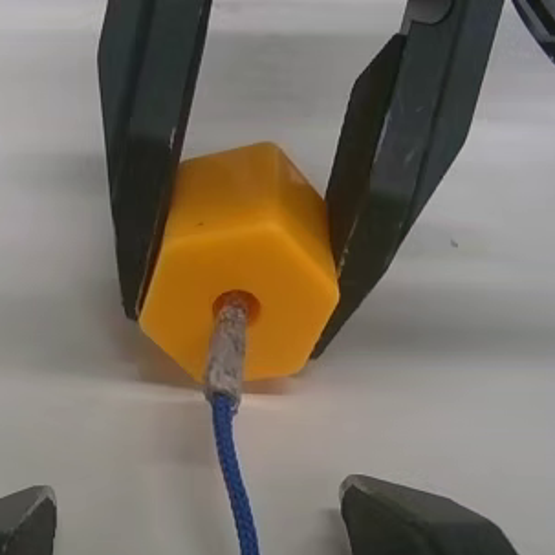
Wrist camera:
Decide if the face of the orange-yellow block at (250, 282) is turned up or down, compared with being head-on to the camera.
Down
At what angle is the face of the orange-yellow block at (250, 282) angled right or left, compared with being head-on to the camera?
Left by 3 deg
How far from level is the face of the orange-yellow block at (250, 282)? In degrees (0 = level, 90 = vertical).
88 deg
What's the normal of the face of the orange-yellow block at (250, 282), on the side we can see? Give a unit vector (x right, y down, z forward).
x=-0.02, y=0.59, z=-0.81
